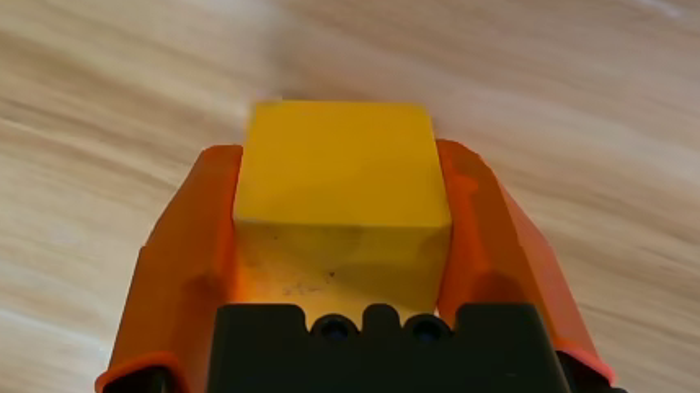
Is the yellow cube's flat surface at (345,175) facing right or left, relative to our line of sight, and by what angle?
1 deg right
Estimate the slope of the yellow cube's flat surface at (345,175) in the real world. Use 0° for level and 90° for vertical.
83 deg
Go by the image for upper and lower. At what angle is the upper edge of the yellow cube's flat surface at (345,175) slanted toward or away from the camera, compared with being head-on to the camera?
44 deg away
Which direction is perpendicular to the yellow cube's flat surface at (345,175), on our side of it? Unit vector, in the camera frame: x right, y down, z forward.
x=0.02, y=-0.68, z=-0.74
